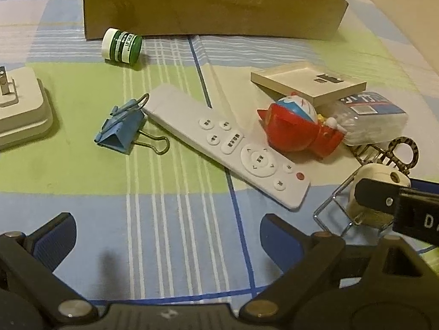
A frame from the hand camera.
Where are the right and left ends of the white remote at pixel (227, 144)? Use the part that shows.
(304, 197) and (149, 93)
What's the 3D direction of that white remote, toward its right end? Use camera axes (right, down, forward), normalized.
[0.82, 0.56, -0.09]
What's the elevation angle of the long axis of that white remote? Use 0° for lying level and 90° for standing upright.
2°
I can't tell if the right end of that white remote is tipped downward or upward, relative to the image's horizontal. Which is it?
downward
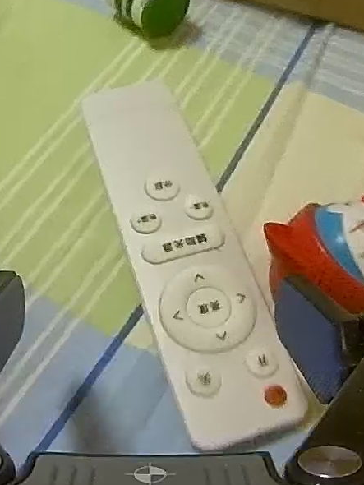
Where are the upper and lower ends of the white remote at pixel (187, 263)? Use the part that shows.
(124, 83) and (250, 442)
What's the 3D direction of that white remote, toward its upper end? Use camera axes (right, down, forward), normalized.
[-0.29, -0.84, 0.46]
